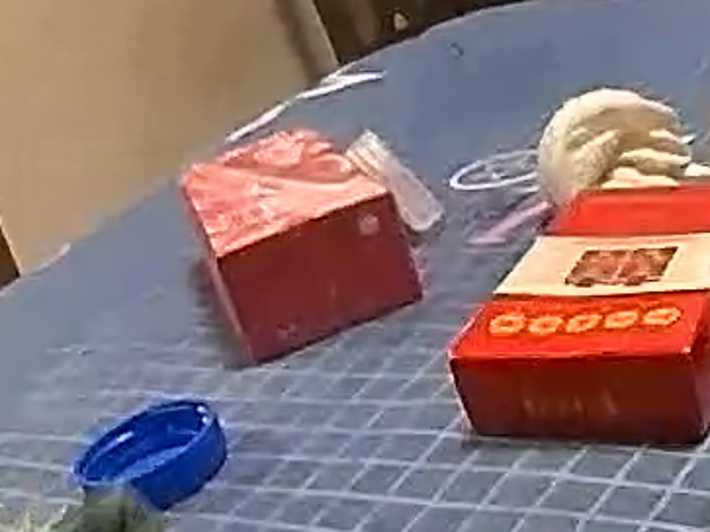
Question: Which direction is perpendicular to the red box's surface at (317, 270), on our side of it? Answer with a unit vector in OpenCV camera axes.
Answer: [0.14, 0.30, -0.95]

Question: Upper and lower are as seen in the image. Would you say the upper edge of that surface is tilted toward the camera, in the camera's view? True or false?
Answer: True.

